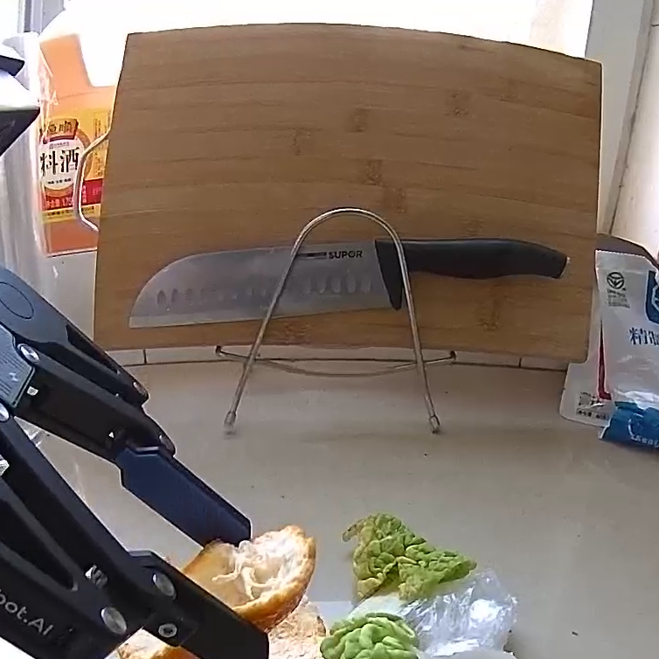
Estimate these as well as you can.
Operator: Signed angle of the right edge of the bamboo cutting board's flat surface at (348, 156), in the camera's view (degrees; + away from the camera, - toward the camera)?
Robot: 3
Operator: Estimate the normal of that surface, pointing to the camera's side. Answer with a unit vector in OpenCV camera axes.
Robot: x=0.02, y=-0.03, z=-1.00
